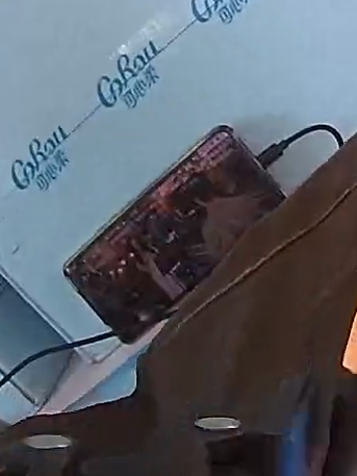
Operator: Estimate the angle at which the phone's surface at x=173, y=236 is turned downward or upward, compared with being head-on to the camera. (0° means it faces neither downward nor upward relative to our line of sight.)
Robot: down by 11 degrees
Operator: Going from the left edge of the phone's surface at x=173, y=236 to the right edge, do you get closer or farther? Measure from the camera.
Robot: closer
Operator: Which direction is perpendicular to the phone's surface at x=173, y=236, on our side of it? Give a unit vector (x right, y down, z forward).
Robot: [-0.24, 0.18, -0.95]
